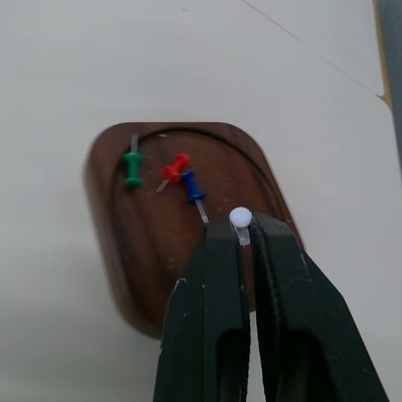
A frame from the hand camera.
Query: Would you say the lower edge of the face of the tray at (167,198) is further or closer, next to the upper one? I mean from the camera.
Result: Closer
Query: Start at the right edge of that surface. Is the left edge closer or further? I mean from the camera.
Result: Closer
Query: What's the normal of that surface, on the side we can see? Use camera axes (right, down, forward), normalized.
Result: x=0.49, y=-0.36, z=-0.79
